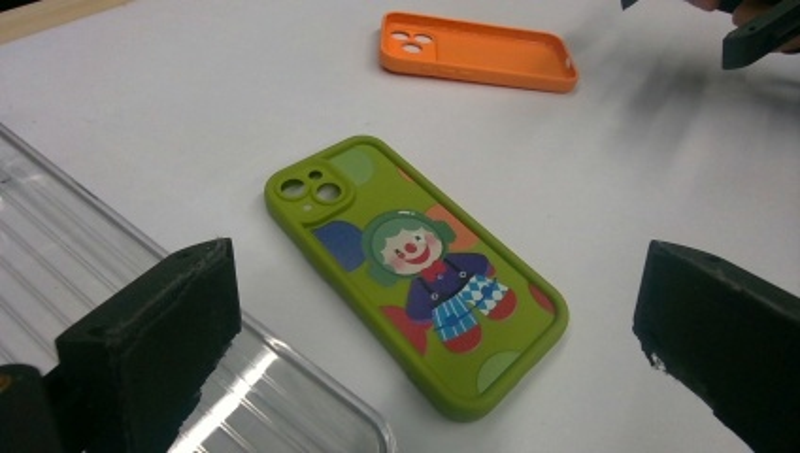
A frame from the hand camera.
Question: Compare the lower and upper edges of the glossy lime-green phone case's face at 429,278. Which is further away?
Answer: upper

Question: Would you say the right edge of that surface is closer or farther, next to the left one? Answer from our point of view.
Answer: farther

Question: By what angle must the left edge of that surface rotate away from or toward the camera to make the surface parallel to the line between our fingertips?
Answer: turn it 6° away from the camera

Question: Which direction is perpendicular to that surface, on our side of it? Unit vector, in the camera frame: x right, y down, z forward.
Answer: [0.10, -0.62, -0.78]

